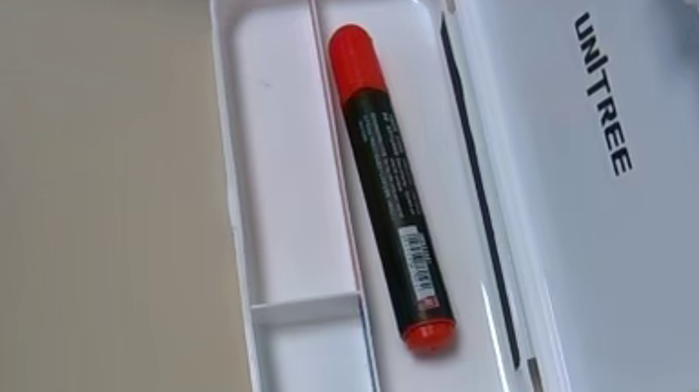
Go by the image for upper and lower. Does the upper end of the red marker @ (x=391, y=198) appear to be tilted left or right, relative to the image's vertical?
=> Left
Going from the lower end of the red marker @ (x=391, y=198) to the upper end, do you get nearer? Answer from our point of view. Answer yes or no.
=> No
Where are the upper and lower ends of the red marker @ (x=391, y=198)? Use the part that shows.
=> (x=345, y=26) and (x=433, y=352)
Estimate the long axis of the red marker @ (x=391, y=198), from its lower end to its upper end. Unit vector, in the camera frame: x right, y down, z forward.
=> x=-0.21, y=-0.83, z=0.52
